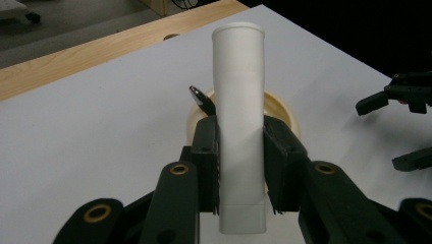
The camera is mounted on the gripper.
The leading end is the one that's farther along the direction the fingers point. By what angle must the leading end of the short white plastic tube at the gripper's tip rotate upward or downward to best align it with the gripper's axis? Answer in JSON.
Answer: {"turn": "down", "degrees": 65}
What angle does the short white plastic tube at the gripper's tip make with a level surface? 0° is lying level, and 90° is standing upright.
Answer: 30 deg
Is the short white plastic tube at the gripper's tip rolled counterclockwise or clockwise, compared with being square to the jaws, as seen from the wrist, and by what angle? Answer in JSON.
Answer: {"direction": "CCW", "degrees": 1}
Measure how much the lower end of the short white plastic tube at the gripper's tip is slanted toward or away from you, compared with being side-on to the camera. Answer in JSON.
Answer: {"direction": "toward", "degrees": 7}
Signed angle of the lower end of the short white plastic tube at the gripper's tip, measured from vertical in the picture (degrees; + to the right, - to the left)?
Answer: 1
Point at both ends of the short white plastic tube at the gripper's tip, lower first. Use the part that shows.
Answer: x=243, y=233 and x=238, y=22
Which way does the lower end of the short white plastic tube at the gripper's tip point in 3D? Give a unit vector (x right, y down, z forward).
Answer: (0.01, 0.99, -0.12)
